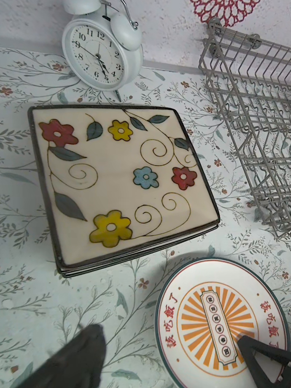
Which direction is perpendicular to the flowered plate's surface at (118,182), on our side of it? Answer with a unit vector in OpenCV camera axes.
[0.22, -0.46, -0.86]
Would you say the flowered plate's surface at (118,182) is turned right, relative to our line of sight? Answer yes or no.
yes
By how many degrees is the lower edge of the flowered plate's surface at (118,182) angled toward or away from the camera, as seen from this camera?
30° toward
